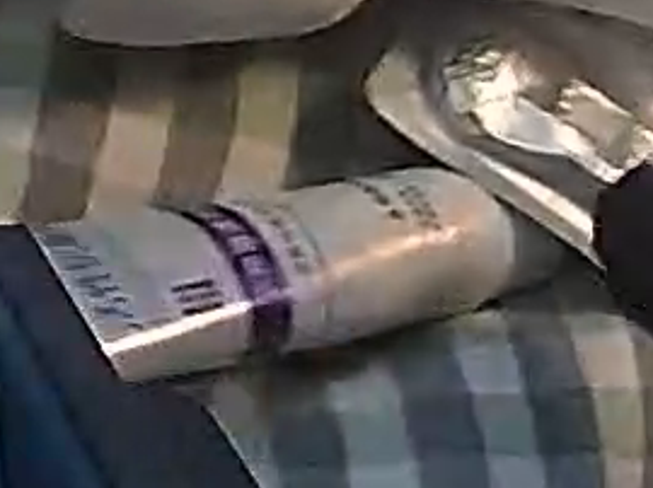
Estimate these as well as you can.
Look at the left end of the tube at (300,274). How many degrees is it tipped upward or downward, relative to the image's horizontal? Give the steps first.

Ends: left (36,318); right (559,219)
Result: 11 degrees downward

